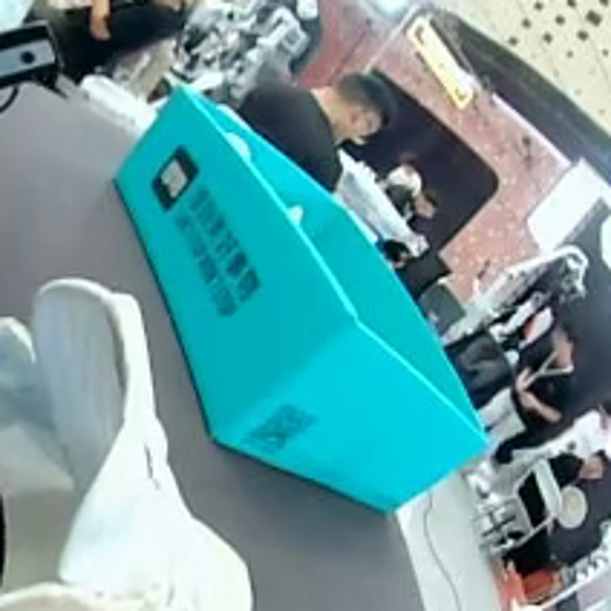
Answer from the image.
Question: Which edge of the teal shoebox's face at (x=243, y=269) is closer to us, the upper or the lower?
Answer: Lower.

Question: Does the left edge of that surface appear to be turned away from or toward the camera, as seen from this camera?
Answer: Away.

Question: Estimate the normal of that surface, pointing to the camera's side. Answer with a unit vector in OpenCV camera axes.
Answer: (-0.56, -0.37, -0.74)

